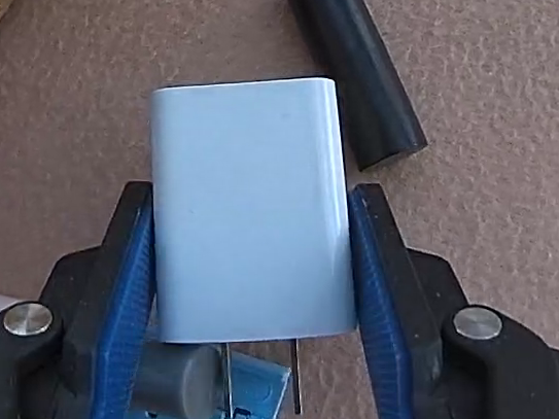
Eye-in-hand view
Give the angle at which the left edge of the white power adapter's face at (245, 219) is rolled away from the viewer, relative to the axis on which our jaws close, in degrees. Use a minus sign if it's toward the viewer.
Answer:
2
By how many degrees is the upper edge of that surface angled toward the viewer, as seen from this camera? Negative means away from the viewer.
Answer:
-2
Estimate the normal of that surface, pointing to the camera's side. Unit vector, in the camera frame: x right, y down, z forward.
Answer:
[0.01, -0.05, -1.00]
